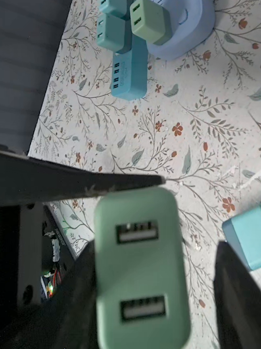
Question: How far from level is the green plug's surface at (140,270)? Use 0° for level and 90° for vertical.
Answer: 47 deg

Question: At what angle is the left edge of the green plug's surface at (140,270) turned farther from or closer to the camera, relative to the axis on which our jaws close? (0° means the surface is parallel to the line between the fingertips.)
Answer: 1 deg closer

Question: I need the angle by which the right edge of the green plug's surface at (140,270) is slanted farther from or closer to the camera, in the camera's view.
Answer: 2 deg closer

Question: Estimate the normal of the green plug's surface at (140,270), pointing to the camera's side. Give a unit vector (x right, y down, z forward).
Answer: x=-0.08, y=-0.04, z=-1.00

